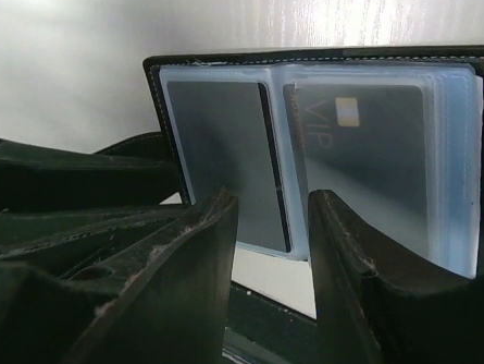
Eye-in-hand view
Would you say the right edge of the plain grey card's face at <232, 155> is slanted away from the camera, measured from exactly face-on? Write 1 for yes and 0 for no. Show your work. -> Normal (right, down, forward): [-0.56, 0.47, -0.69]
Result: 0
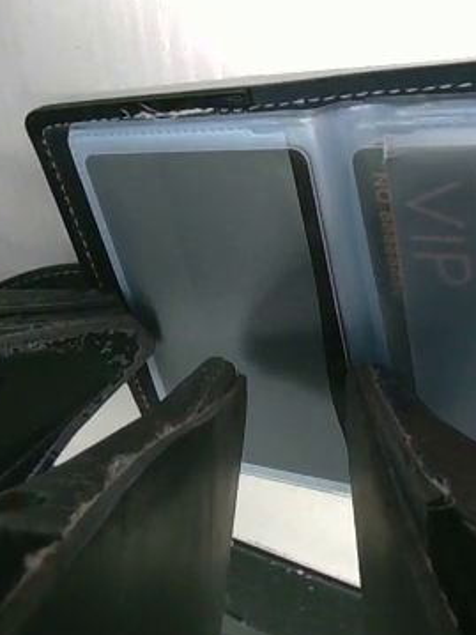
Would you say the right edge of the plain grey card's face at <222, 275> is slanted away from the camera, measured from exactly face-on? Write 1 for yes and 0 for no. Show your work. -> Normal (right, down, forward): [-0.47, 0.54, -0.70]
Result: 0
